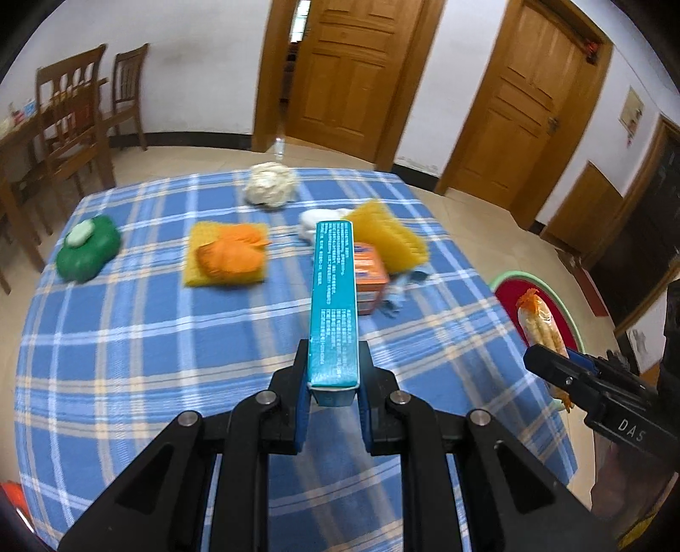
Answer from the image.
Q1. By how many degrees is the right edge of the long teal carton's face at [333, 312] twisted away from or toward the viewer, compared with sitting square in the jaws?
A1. 0°

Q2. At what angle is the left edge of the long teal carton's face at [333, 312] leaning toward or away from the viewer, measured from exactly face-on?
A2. 1° toward

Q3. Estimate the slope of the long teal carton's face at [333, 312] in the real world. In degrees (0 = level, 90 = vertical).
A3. 11°

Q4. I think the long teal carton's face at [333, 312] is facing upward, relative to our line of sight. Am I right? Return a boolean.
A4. true

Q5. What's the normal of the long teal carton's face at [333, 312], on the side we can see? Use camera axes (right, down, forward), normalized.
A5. (0.03, -0.58, -0.81)

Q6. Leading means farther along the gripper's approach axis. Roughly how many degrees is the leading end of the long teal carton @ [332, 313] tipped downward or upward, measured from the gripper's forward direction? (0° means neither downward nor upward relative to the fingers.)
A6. 40° up

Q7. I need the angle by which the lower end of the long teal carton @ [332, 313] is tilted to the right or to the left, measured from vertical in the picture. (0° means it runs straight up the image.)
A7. 1° right

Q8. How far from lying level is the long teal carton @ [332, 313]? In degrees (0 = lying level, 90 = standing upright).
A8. 6°

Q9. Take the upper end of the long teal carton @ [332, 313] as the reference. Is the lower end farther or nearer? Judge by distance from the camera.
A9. nearer

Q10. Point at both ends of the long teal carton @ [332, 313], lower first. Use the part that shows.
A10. [334, 406] and [332, 219]

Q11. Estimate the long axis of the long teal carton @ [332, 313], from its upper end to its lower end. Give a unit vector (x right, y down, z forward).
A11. (0.02, 0.81, -0.58)

